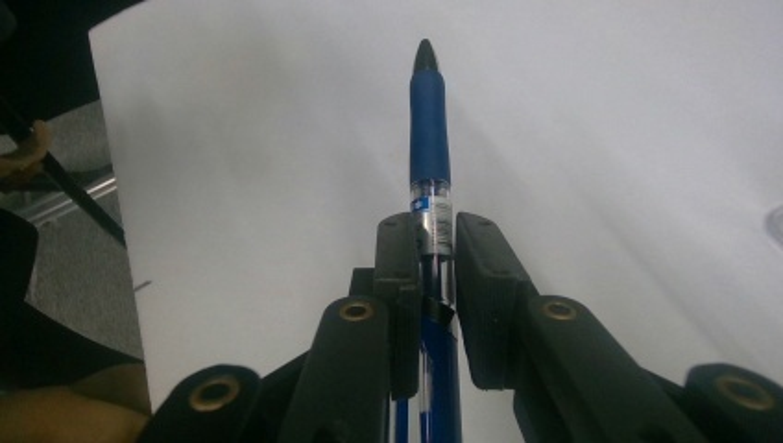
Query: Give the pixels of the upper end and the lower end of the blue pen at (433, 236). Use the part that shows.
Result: (424, 39) and (443, 442)
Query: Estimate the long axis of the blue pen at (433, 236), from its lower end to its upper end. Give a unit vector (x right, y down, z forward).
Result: x=-0.02, y=-0.96, z=0.28
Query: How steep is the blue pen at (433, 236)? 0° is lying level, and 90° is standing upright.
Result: 8 deg
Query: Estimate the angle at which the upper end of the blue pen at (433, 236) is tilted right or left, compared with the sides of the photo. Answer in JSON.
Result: {"direction": "left", "degrees": 3}
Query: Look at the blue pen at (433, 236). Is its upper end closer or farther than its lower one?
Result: farther
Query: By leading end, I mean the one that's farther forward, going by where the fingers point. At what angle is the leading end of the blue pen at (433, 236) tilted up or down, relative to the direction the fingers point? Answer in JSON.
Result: {"direction": "up", "degrees": 56}
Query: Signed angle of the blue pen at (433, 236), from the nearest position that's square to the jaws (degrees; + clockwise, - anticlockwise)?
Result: -1
